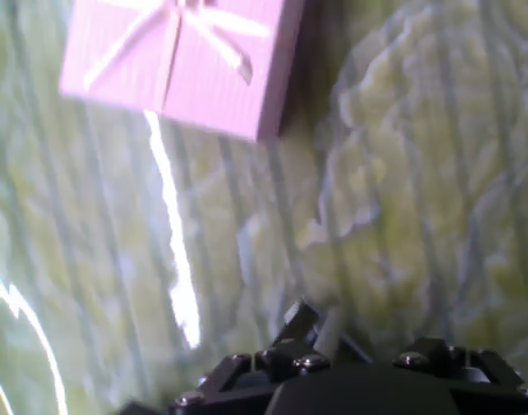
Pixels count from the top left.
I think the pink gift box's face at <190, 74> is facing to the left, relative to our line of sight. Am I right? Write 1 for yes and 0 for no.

1

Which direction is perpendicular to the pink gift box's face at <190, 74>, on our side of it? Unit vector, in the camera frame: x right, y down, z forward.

(-0.26, 0.09, -0.96)

